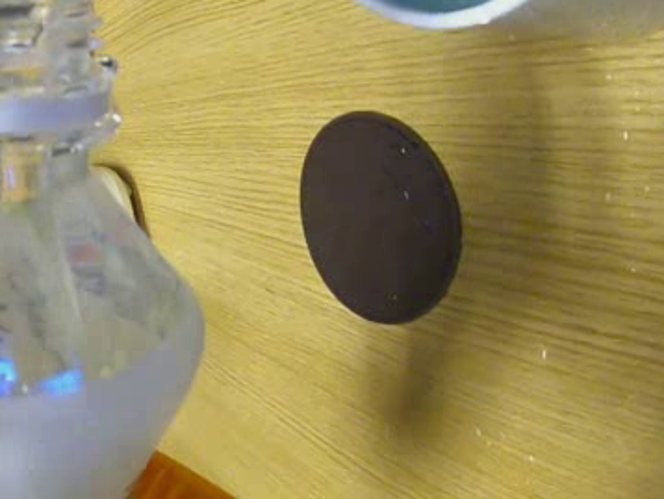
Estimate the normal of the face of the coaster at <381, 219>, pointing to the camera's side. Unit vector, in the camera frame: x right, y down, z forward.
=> x=-0.69, y=0.22, z=-0.69
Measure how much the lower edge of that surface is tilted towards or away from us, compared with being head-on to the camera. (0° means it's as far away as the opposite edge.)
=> away by 15°
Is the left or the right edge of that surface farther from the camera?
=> left
